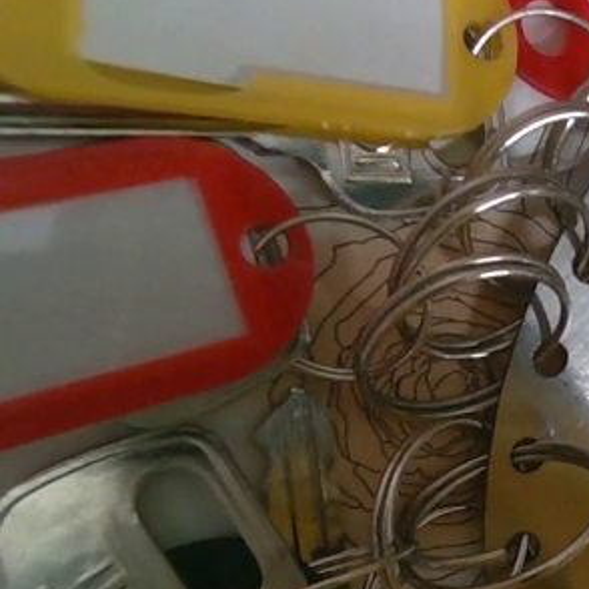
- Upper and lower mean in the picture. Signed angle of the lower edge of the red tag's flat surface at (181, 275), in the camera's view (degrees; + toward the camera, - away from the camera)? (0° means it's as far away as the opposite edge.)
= -2
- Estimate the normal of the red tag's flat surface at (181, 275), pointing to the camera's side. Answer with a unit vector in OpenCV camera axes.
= x=0.08, y=0.05, z=-1.00
